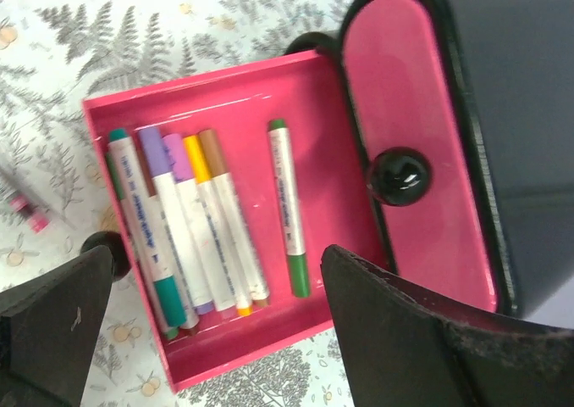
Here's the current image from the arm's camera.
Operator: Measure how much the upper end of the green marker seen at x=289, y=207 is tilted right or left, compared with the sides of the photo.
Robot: Left by 8°
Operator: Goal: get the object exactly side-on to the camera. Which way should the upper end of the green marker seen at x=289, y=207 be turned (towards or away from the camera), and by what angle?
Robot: Turn it away from the camera by 4°
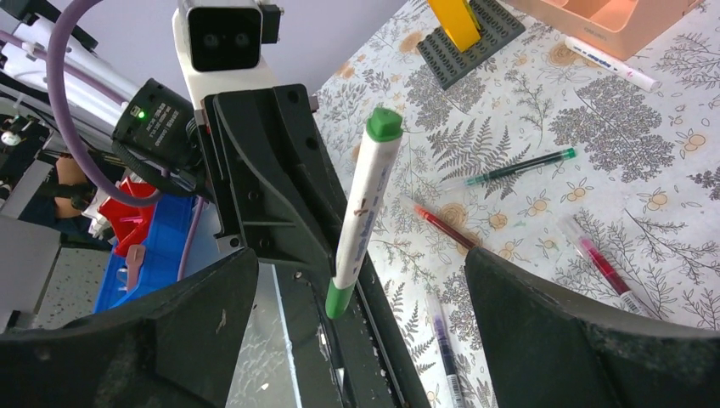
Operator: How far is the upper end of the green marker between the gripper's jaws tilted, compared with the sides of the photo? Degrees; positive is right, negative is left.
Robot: 15
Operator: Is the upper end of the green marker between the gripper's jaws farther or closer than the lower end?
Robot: Closer
